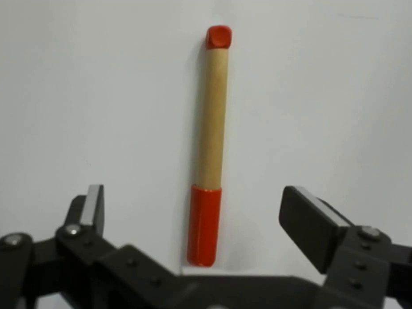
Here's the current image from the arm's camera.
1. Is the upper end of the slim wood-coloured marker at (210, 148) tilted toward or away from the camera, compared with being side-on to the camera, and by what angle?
9° toward
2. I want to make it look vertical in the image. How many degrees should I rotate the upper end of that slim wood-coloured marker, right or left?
turn it 5° left
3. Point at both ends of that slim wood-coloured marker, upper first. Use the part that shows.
(221, 25) and (201, 266)
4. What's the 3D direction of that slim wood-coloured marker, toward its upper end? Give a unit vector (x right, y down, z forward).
x=0.08, y=-0.98, z=-0.16
